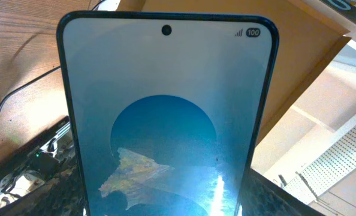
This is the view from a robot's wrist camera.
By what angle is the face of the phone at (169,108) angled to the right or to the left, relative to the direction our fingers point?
0°
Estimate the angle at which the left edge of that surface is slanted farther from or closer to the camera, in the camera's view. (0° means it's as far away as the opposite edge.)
closer by 1°
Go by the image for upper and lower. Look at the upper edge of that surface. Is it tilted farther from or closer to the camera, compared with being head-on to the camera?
closer
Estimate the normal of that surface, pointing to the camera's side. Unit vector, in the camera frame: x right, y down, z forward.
x=0.06, y=0.33, z=-0.94
